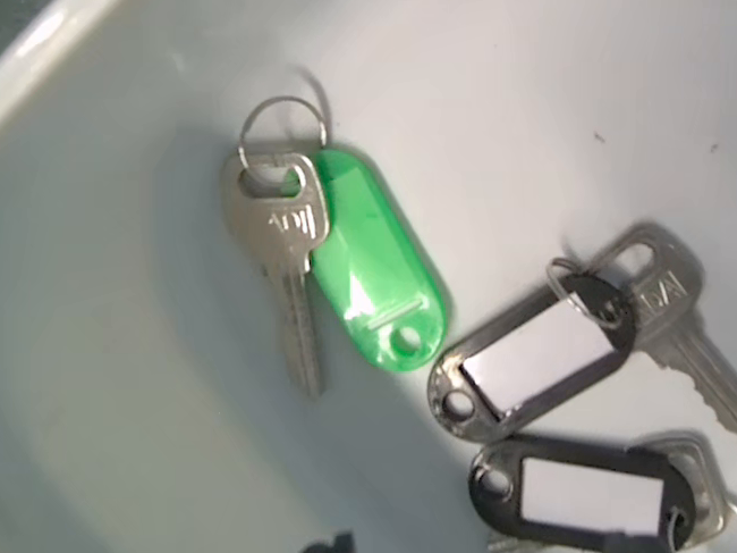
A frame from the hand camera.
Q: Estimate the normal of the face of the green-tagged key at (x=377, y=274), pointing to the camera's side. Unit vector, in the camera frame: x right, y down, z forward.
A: [-0.20, 0.31, -0.93]
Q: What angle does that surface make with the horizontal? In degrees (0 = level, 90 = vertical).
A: 3°
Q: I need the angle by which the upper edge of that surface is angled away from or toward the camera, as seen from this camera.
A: 18° toward
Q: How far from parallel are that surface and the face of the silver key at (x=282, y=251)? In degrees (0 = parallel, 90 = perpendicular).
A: 3°
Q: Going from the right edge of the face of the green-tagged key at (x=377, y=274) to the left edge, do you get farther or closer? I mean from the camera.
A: farther
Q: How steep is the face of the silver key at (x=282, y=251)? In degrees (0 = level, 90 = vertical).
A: 3°
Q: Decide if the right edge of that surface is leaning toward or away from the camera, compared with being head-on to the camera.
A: toward
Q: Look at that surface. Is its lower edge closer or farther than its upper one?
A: farther
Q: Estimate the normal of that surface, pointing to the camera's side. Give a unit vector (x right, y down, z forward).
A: [-0.22, 0.34, -0.91]
